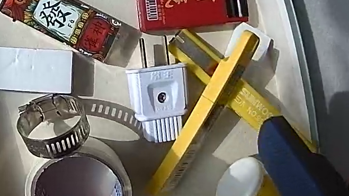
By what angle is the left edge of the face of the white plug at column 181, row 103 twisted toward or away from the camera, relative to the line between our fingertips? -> Toward by 8 degrees
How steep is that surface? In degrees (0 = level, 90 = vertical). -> 7 degrees
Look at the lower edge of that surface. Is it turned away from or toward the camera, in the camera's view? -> Away
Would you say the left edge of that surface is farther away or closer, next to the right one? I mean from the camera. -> Closer
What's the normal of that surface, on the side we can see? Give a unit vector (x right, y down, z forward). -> (0.30, 0.17, -0.94)
